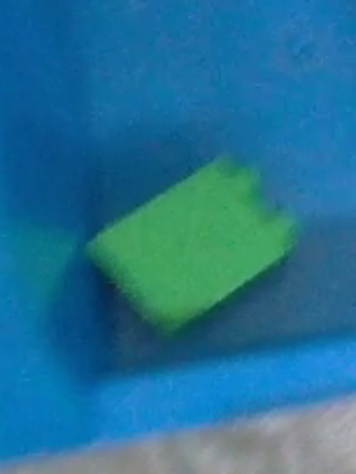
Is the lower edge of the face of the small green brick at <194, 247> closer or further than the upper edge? closer
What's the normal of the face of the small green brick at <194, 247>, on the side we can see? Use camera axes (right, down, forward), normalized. x=-0.04, y=-0.17, z=-0.98
